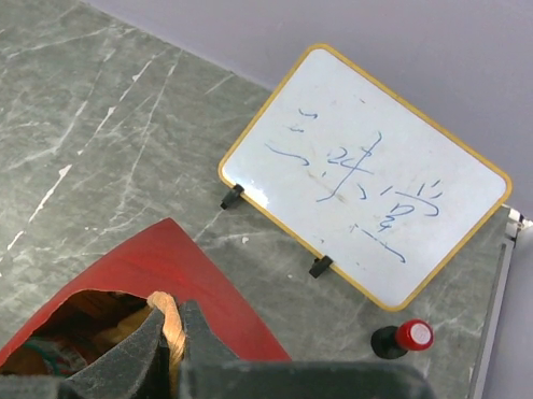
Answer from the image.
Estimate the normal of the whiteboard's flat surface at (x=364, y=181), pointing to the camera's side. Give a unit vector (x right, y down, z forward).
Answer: (-0.04, -0.04, -1.00)
